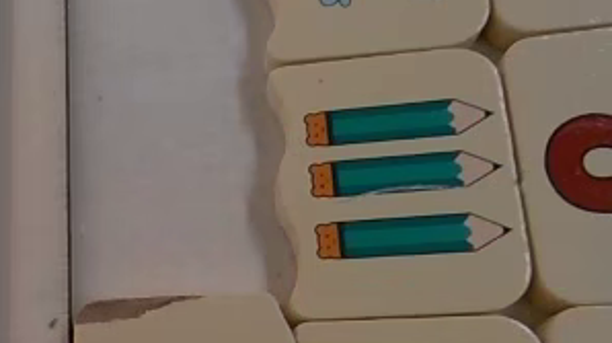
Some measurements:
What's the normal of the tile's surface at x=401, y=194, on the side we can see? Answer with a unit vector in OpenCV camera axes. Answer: (0.11, -0.40, -0.91)
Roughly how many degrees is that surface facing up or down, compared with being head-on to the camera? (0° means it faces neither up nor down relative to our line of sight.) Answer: 22 degrees up
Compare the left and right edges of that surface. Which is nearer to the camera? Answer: left
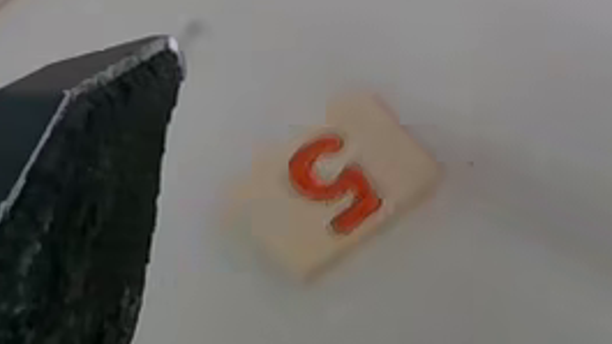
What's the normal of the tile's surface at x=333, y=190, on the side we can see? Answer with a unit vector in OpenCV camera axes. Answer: (-0.14, -0.57, -0.81)
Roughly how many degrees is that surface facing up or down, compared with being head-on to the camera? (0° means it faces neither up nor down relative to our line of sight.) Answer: 34 degrees up
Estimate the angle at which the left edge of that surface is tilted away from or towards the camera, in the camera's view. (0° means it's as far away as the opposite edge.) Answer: 8 degrees away
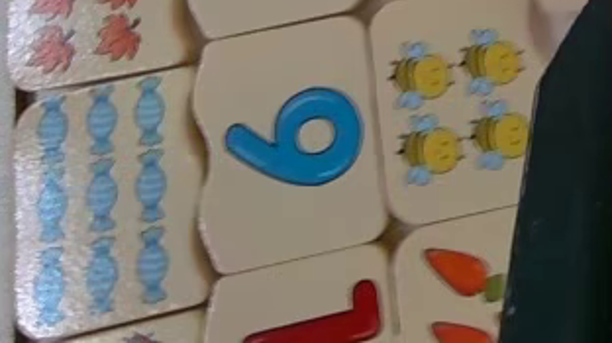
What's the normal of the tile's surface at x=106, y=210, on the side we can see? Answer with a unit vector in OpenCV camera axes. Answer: (-0.34, 0.09, -0.93)
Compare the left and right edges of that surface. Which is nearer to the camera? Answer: right
